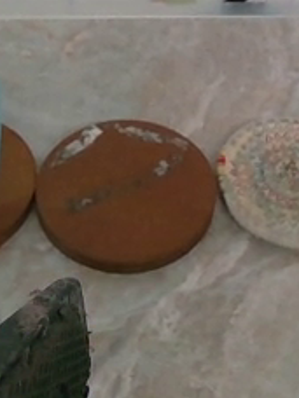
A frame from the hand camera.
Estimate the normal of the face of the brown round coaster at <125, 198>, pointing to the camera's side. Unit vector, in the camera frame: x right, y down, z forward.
(0.06, -0.59, -0.81)
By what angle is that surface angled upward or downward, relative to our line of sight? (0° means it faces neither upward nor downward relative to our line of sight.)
up by 36°
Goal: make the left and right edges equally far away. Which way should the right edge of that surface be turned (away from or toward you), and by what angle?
turn it toward me by 2°
